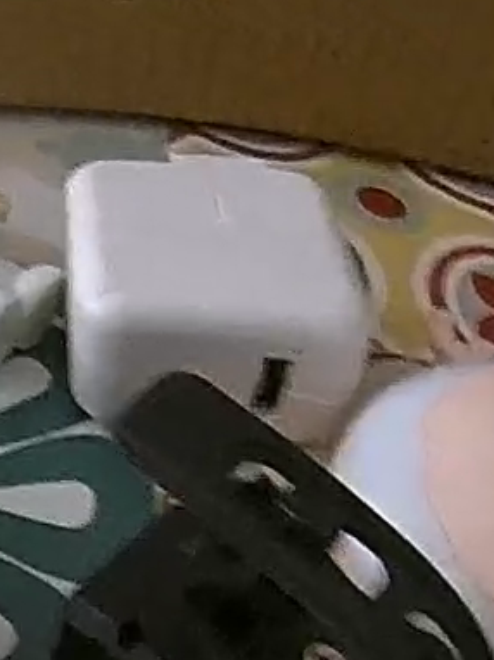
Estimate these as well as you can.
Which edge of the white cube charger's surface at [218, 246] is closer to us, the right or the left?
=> the left edge
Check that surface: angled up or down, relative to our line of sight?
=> up
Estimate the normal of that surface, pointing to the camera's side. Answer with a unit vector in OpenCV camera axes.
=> [0.14, -0.70, -0.70]
